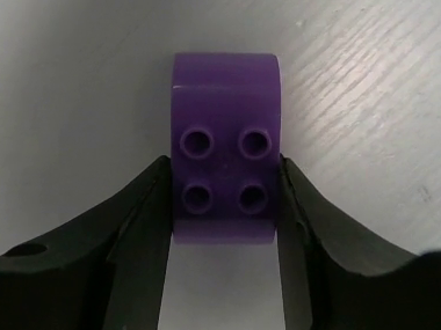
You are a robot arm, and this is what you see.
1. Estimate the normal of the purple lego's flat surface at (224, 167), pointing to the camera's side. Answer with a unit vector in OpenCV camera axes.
[-0.02, 0.33, -0.95]
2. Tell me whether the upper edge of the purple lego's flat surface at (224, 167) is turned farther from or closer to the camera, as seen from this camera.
Closer
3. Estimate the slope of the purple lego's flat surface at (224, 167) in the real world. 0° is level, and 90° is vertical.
2°
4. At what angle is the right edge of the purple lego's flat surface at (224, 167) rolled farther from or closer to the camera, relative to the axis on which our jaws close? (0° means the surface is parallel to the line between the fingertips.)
2° farther
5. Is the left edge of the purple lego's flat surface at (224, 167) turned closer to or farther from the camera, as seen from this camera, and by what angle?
1° farther
